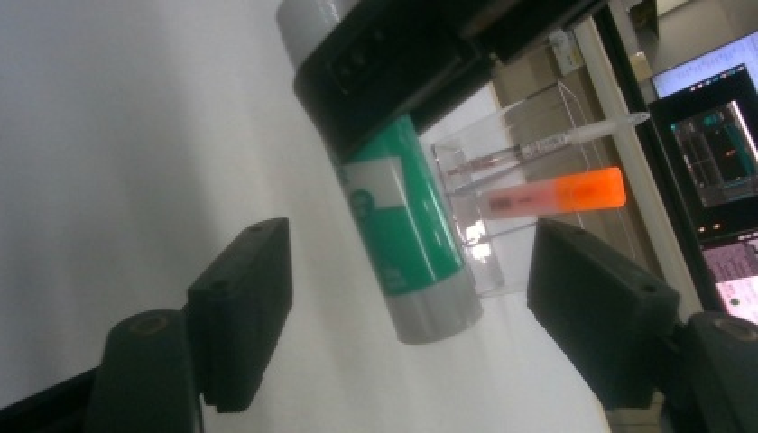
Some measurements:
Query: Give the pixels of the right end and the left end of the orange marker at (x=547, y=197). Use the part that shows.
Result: (x=623, y=186) and (x=480, y=206)
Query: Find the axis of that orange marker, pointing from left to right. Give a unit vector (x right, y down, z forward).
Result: x=0.78, y=-0.11, z=-0.62
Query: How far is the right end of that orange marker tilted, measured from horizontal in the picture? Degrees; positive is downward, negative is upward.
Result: -8
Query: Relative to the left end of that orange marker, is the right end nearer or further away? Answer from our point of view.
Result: nearer
